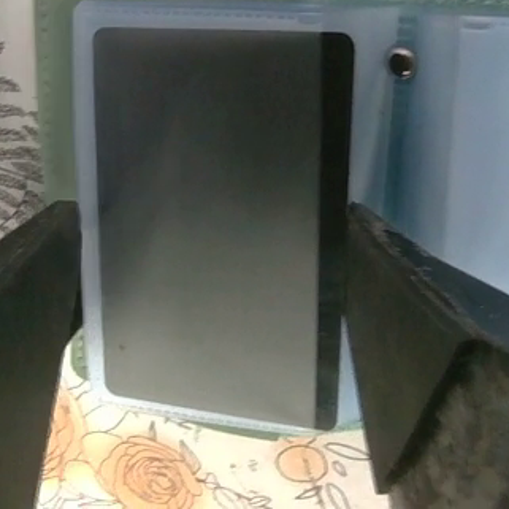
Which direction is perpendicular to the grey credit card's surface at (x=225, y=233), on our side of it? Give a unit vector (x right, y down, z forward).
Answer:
(-0.19, 0.44, -0.88)
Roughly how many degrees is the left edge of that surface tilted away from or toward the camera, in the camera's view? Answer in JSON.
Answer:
{"direction": "away", "degrees": 15}
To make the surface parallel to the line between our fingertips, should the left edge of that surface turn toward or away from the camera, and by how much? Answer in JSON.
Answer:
{"turn": "toward", "degrees": 14}
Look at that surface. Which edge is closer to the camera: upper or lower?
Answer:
the upper edge
